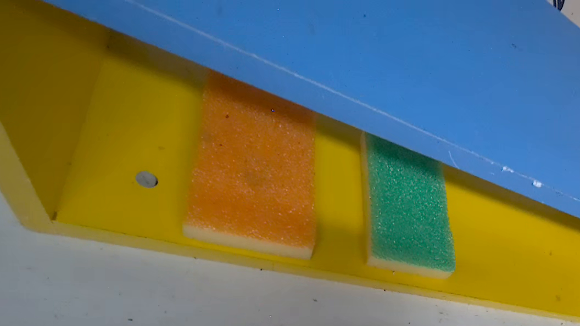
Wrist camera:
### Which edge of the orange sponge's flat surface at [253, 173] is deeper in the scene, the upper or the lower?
Upper.

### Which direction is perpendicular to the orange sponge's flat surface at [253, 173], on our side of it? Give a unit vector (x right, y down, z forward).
(0.21, -0.62, -0.75)

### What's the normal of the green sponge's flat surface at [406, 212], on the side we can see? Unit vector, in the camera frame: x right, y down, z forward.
(0.21, -0.62, -0.75)

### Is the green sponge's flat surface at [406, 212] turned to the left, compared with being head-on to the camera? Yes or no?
No.

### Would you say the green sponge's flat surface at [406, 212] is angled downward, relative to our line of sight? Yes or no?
No.

